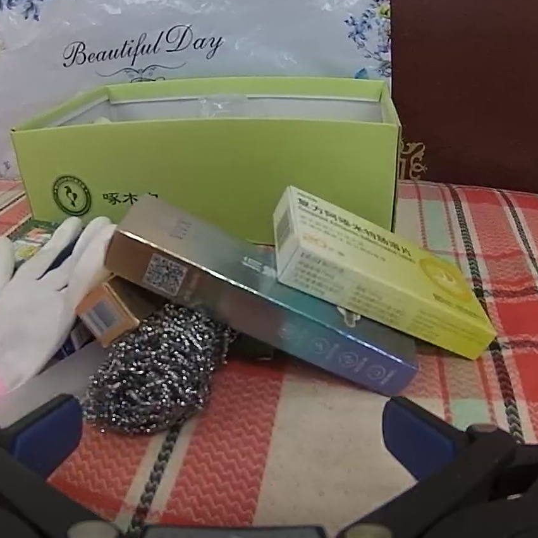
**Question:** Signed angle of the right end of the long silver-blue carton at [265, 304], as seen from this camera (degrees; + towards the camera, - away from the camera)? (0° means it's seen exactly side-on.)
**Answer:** -8

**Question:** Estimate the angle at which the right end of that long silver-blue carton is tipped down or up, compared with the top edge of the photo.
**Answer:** down by 29°

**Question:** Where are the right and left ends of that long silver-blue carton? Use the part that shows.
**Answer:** [410, 384] and [120, 224]

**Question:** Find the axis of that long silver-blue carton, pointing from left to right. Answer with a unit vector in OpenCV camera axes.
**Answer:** (0.87, 0.48, 0.09)

